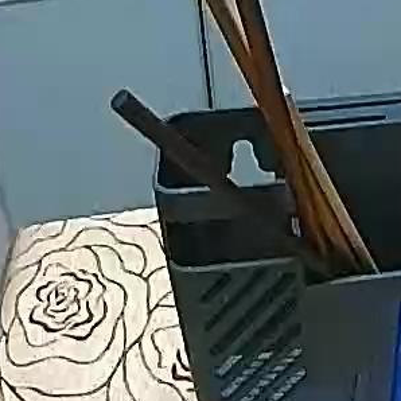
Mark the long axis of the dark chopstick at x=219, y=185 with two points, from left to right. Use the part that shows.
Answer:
x=116, y=92 and x=324, y=276
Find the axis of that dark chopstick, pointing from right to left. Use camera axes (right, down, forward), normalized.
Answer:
x=-0.58, y=-0.48, z=-0.65
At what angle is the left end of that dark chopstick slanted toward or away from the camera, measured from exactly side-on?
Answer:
43° toward
